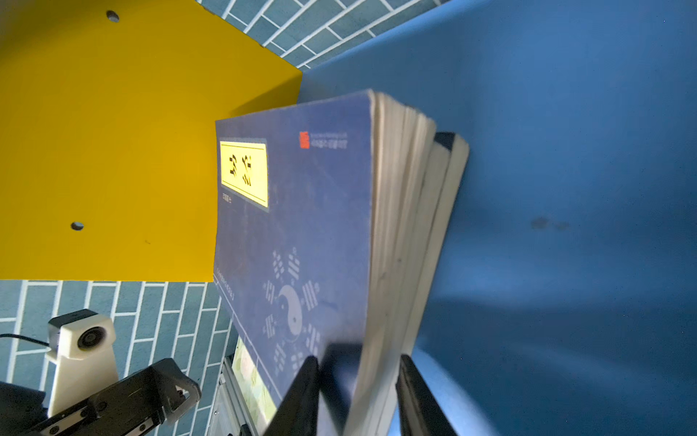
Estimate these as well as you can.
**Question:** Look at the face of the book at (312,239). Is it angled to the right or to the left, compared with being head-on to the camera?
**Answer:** left

